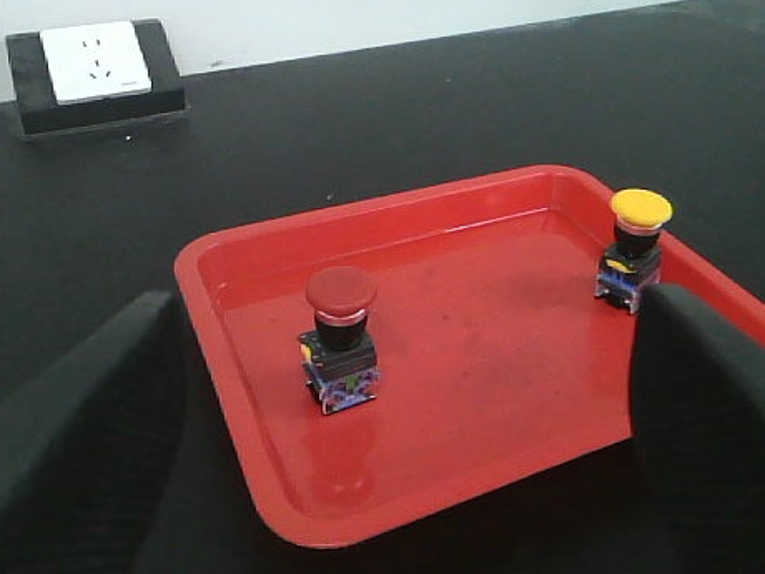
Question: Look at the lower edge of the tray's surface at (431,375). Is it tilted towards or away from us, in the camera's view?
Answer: towards

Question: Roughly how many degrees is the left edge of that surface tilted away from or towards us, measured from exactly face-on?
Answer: towards by 4°

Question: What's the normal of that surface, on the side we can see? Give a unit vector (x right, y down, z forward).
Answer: (0.02, -0.80, -0.60)

